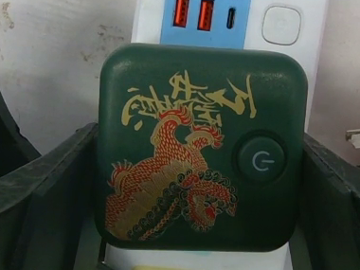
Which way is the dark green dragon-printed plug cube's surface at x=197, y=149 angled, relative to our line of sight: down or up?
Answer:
down
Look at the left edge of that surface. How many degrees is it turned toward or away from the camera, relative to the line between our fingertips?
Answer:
toward the camera by 3°
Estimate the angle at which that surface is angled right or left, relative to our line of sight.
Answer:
right by 2°
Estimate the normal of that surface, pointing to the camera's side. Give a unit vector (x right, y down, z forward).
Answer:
[0.00, 0.21, -0.98]
